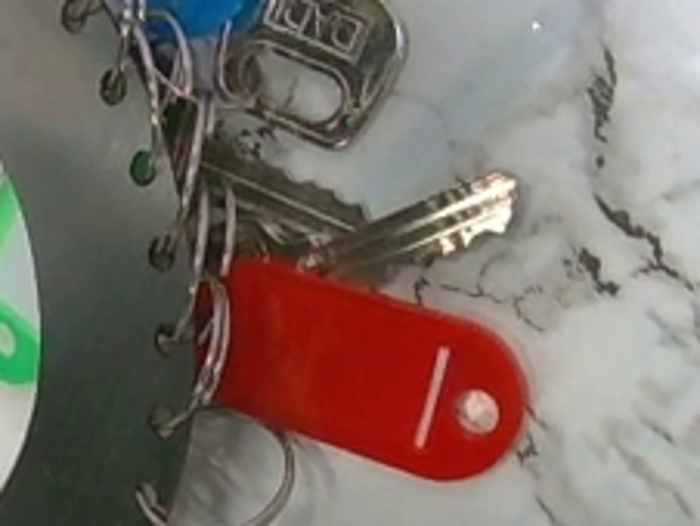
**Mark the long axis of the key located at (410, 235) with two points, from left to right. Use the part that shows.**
(303, 274) and (521, 195)

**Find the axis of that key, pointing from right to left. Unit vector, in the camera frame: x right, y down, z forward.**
(-0.88, 0.31, 0.37)

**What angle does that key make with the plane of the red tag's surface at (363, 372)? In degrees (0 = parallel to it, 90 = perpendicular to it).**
4°

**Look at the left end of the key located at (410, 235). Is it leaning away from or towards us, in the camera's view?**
away

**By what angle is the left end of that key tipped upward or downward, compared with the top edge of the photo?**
down by 20°

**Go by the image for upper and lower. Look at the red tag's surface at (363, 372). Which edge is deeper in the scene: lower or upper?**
lower

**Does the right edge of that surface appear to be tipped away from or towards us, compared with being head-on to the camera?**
towards

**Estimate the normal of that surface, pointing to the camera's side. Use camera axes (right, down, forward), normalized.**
(-0.29, 0.09, -0.95)

